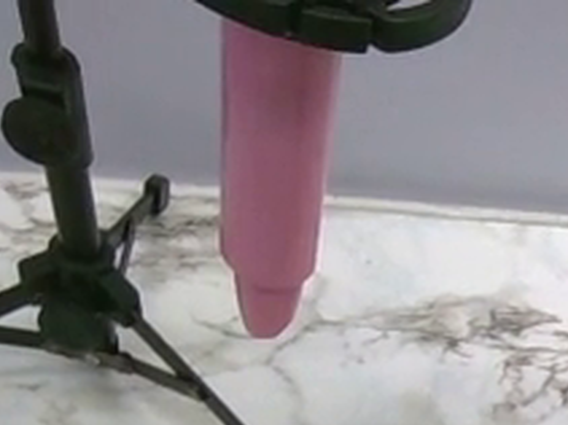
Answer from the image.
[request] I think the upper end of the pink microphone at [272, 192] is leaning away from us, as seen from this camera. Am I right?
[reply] no
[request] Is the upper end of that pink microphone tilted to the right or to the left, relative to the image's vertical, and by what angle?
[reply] right by 4°
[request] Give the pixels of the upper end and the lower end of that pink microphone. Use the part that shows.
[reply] [284, 36] and [261, 336]
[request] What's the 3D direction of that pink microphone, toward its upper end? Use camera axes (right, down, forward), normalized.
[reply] [0.12, -0.72, -0.68]
